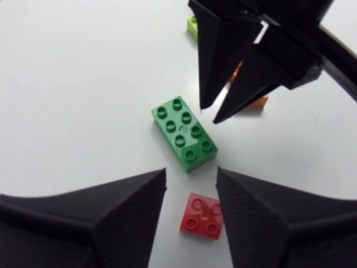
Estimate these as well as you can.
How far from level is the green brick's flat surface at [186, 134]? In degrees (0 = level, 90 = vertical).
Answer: 1 degree
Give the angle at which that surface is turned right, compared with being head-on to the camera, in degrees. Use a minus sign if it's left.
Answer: -1
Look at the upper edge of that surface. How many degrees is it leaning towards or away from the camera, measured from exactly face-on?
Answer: 23 degrees away
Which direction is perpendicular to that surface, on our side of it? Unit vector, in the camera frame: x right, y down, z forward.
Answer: [-0.05, -0.40, -0.92]
